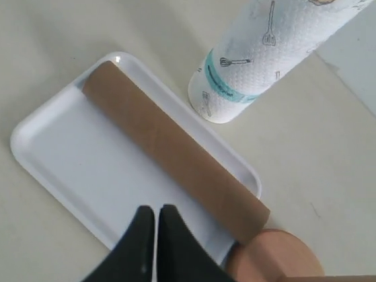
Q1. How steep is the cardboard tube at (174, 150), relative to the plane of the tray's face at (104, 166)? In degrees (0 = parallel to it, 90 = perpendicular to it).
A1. 7 deg

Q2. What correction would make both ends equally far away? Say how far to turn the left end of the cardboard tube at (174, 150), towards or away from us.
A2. Turn it 6 deg towards us

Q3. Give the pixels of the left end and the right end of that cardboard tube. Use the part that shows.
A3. (92, 73) and (260, 231)

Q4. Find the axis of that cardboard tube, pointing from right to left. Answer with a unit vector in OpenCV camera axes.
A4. (-0.73, -0.68, 0.08)

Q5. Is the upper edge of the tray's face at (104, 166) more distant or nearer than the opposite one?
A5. More distant

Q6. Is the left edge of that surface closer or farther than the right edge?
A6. Closer

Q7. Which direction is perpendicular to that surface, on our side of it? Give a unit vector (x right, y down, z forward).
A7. (0.39, -0.34, -0.86)

